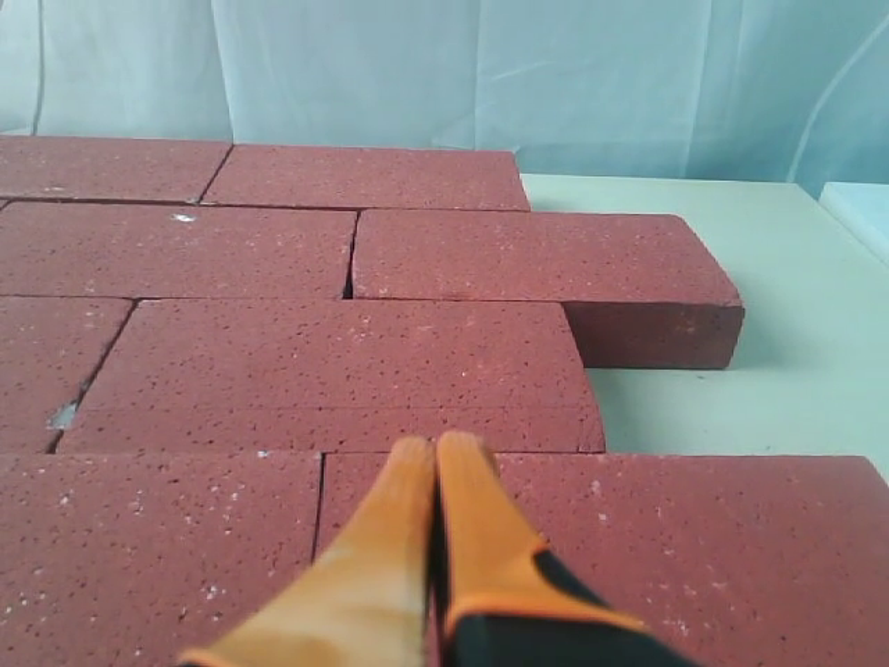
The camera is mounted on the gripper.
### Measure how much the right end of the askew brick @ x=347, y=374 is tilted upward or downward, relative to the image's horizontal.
upward by 1°

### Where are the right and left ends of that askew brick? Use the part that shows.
x=599, y=368 and x=62, y=381

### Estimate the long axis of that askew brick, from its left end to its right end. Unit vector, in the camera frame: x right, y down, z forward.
x=0.99, y=-0.02, z=0.10

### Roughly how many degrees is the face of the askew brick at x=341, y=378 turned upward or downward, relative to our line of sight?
upward by 50°

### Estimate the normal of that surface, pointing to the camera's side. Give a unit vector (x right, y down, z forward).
x=0.04, y=-0.80, z=-0.59

